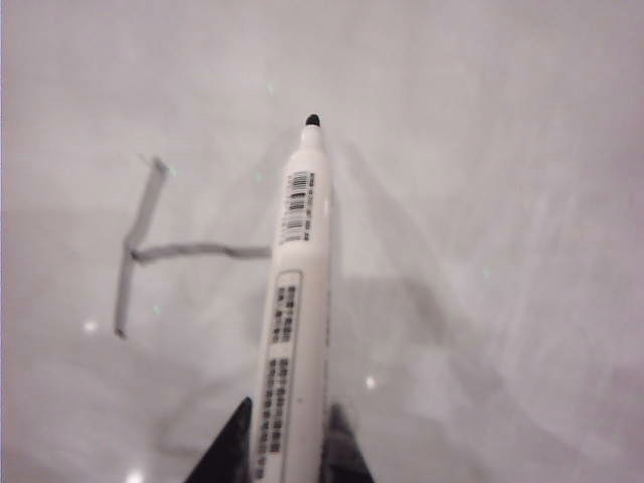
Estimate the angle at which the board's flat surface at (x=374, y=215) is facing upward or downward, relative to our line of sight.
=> Downward by 15°
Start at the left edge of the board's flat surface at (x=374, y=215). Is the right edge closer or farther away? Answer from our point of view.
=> Closer
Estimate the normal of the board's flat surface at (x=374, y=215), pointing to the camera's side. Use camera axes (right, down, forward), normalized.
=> (-0.25, 0.31, -0.92)
